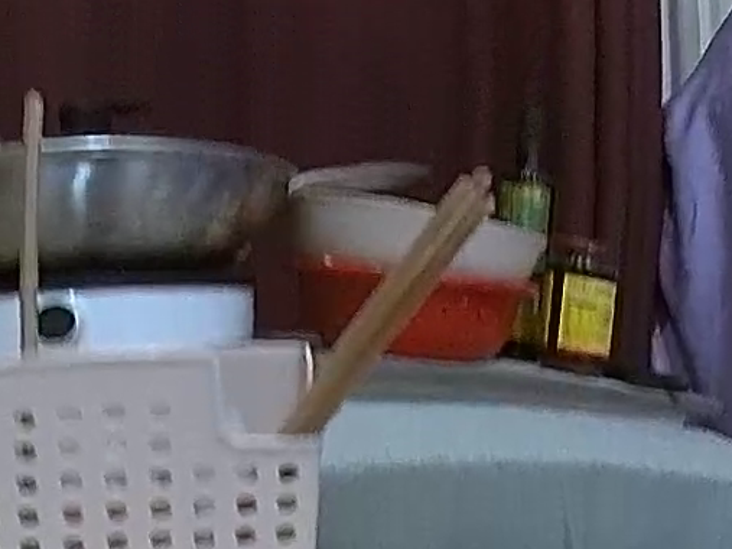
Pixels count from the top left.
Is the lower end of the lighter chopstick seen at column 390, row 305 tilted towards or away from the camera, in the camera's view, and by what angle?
11° away from the camera
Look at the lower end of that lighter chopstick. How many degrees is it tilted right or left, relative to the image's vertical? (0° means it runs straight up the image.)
37° left
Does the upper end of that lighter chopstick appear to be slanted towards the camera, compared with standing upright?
yes
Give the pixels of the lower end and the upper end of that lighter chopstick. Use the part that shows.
column 292, row 439 and column 491, row 175
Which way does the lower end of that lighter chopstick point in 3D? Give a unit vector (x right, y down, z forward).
[-0.56, 0.81, 0.18]
